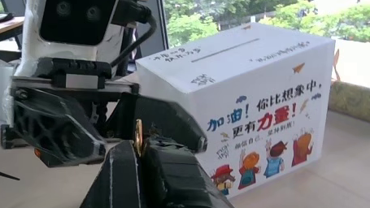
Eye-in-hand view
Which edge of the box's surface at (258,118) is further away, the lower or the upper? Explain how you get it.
Normal (right, down, forward): (0.45, 0.24, -0.86)
Result: The lower edge.
